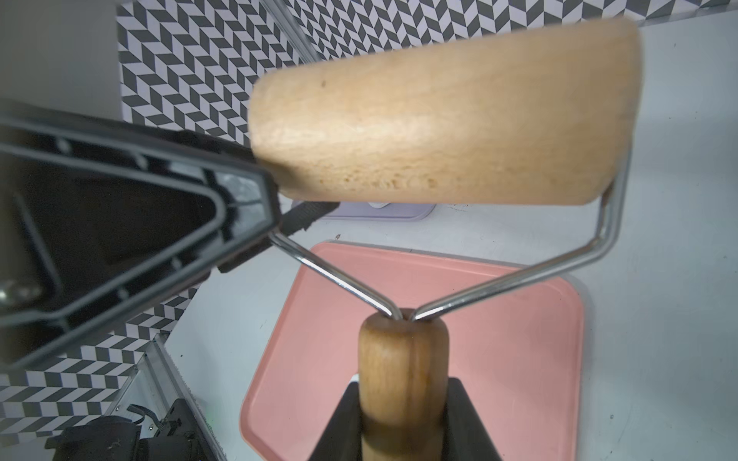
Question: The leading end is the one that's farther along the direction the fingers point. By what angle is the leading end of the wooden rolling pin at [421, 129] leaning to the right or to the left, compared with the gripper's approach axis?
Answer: To the left by 74 degrees

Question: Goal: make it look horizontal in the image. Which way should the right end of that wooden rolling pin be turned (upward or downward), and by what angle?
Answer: Turn it downward by 6 degrees

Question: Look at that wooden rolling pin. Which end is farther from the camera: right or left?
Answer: The left end

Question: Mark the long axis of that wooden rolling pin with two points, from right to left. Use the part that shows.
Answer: [637, 108] and [252, 147]

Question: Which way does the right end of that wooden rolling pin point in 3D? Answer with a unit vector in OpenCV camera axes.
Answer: (0.94, 0.01, -0.35)

